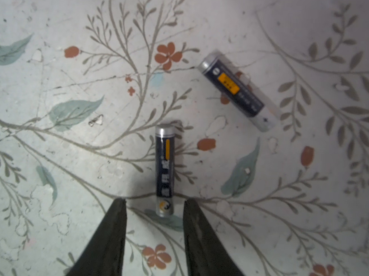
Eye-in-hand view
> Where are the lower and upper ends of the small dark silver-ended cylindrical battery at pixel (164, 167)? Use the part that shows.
(164, 216) and (164, 124)
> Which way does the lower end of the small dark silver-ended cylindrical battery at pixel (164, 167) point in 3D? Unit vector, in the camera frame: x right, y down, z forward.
[-0.04, 0.92, 0.38]
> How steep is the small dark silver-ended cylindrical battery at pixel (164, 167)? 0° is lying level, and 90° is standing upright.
6°
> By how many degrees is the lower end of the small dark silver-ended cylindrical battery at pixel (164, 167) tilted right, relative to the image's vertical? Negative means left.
0
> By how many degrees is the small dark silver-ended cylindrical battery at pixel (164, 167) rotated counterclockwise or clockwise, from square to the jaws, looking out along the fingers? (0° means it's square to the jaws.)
0°
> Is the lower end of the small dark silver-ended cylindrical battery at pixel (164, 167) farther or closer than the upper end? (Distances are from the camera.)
farther
